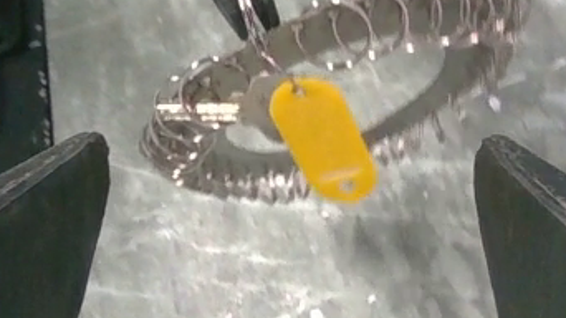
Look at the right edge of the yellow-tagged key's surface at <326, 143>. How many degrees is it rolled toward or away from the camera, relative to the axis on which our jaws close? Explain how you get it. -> Normal (right, down, forward): [-0.03, 0.57, -0.82]
Line between the fingertips: [1.00, 0.00, -0.06]
Result: away from the camera by 1 degree
